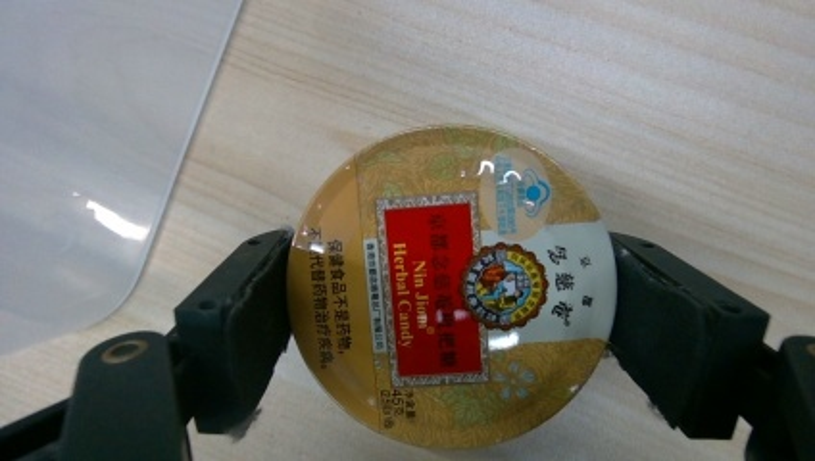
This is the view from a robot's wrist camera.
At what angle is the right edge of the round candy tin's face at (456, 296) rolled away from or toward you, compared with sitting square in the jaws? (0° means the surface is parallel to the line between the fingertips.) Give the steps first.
Normal (right, down, forward): [-0.06, 0.04, -1.00]
Line between the fingertips: [1.00, 0.01, 0.01]
Result: Toward by 4°.

